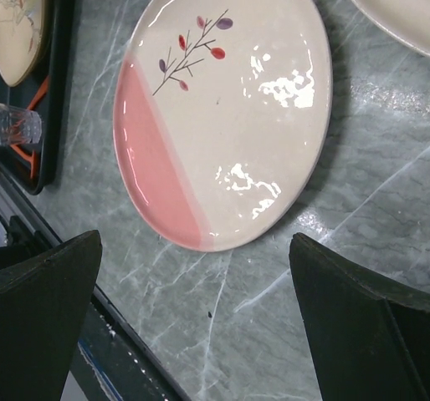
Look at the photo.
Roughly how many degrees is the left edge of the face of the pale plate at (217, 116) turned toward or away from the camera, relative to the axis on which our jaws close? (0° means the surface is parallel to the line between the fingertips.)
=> Away by 41°.
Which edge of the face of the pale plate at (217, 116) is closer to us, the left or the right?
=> Right.
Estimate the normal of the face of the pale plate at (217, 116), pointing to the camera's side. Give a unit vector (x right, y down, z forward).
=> x=-0.64, y=0.06, z=-0.76
